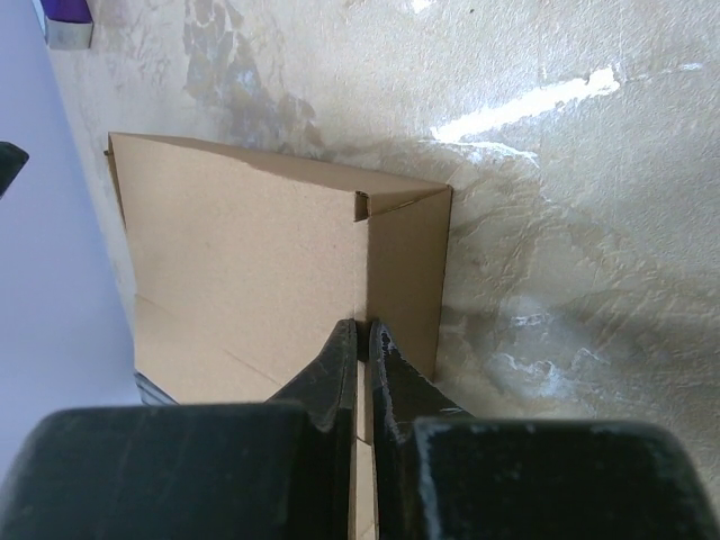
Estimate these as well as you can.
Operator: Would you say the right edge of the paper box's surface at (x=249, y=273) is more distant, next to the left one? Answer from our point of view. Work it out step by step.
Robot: Normal (right, down, forward): (-0.67, 0.24, -0.71)
Result: nope
